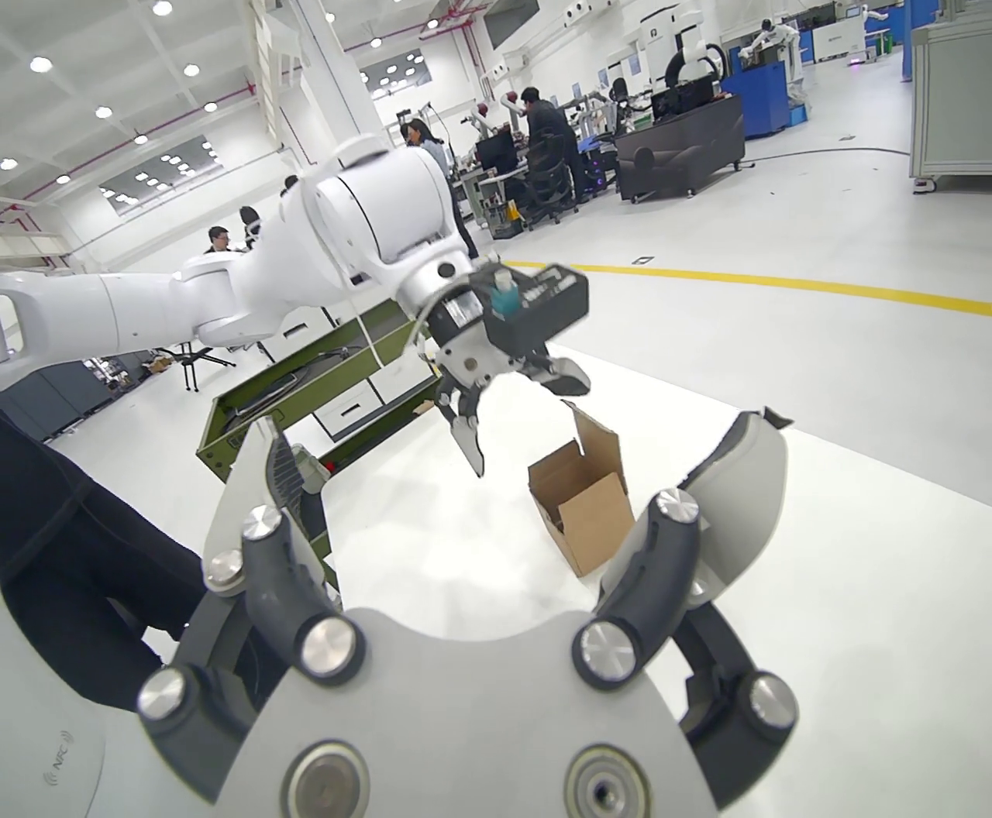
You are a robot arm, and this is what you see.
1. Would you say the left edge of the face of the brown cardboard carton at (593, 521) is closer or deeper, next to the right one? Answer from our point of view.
Closer
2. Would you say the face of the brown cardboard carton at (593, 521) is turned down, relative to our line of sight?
Yes
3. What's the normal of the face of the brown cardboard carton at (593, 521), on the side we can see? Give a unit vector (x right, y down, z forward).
[0.34, 0.40, -0.85]
